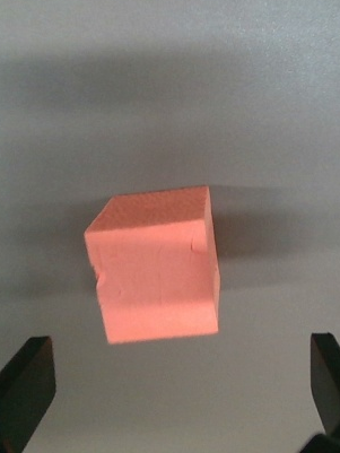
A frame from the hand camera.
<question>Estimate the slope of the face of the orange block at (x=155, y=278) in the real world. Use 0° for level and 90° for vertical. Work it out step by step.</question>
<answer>Normal (right, down, forward): [-0.12, 0.33, -0.94]
Up: [-0.11, 0.36, -0.93]
Result: 2 degrees.</answer>
